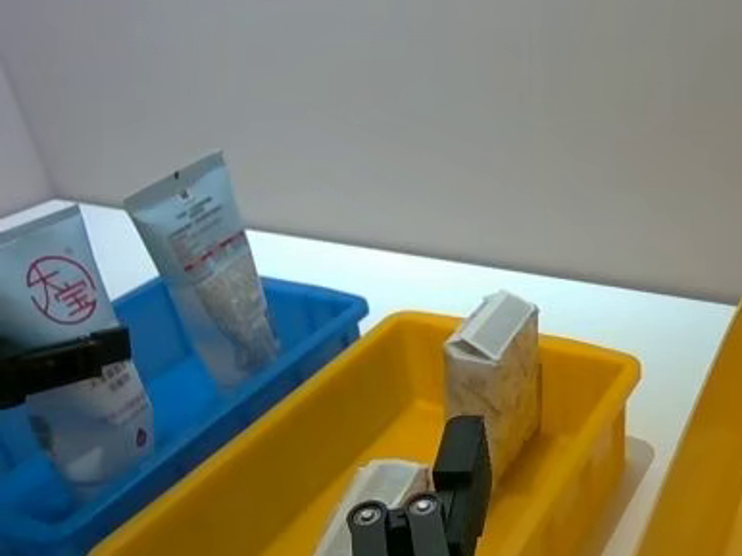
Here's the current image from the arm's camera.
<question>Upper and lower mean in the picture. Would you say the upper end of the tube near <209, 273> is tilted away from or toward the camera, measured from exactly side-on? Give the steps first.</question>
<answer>Ends: upper <169, 160>; lower <248, 381>
Axis, lower to upper (right, down, forward): x=-0.14, y=-0.81, z=-0.58
Result: toward</answer>
